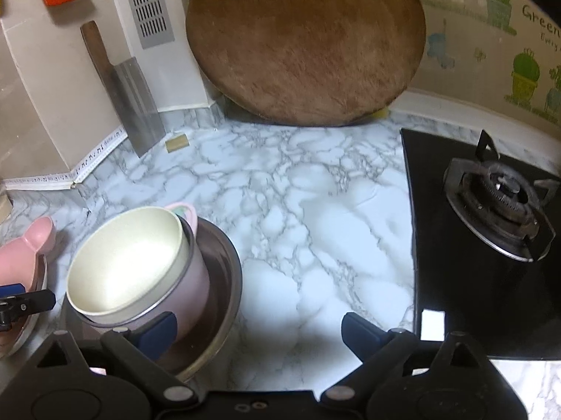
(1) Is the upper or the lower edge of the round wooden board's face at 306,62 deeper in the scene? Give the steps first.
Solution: Normal (right, down, forward): [-0.16, 0.73, -0.67]
Result: Lower
